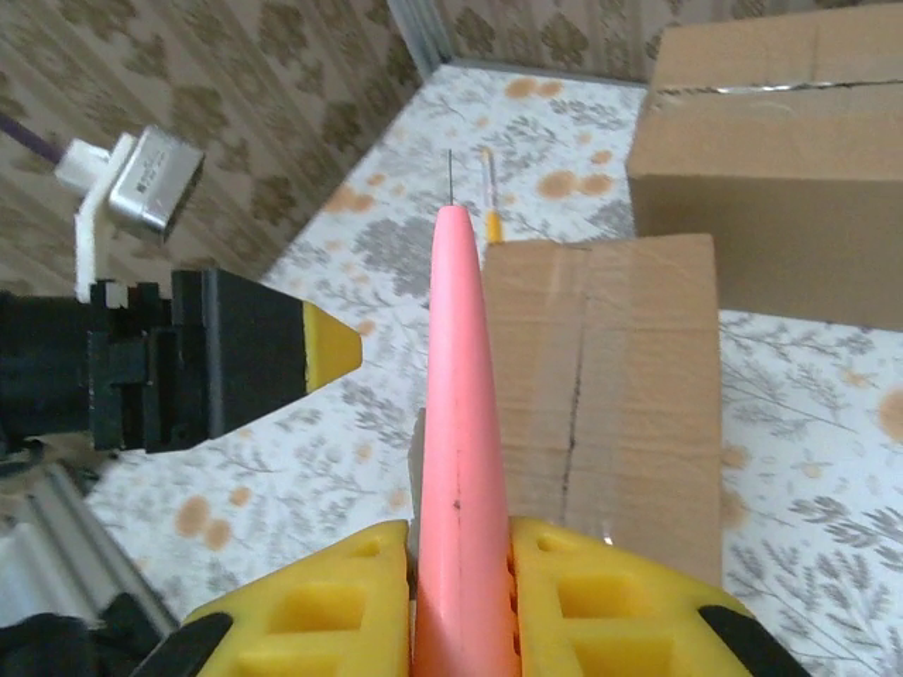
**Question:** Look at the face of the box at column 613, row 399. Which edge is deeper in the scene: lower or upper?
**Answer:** upper

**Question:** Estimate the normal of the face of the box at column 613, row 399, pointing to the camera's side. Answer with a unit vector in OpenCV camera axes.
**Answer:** [-0.32, -0.49, -0.81]

